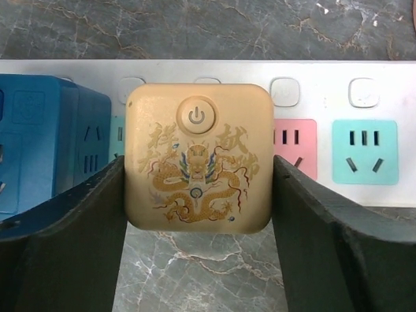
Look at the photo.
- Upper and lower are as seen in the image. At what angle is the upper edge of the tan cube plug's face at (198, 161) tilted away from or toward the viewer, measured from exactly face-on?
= Toward the viewer by 2°
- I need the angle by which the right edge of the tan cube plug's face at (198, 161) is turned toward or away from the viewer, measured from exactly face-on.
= Toward the viewer by 2°
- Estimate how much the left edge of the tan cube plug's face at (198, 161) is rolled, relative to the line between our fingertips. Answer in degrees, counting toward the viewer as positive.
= -1
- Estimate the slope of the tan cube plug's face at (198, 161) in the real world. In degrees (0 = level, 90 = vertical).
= 3°
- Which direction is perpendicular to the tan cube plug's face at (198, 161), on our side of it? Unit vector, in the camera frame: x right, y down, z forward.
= [0.00, 0.03, -1.00]
